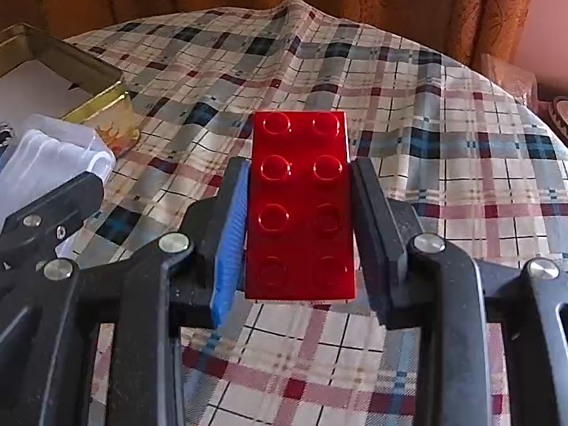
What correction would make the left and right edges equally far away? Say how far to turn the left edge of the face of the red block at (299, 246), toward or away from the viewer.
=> Turn it toward the viewer by 4 deg.
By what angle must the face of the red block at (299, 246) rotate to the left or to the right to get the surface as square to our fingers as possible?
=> Turn it right by 5 deg.
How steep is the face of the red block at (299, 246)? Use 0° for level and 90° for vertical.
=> 32 deg.
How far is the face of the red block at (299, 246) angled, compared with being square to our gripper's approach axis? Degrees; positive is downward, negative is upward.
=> -40
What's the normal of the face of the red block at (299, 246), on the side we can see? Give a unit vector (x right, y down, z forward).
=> (-0.10, -0.07, -0.99)
